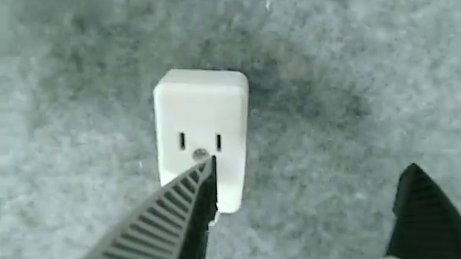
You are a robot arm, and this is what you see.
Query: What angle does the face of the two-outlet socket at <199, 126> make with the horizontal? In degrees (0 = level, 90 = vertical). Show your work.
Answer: Normal (right, down, forward): x=-0.10, y=0.49, z=-0.86
Up: x=-0.08, y=0.48, z=-0.87
Result: 2 deg
